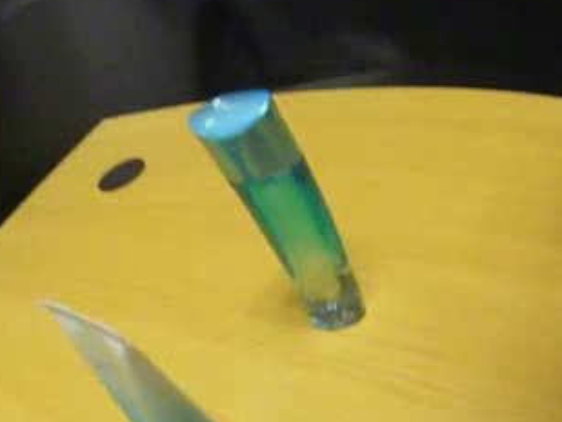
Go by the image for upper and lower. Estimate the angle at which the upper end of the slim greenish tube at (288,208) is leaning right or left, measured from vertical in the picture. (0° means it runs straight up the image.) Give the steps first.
Ends: upper (220,96); lower (342,326)
Result: 28 deg left
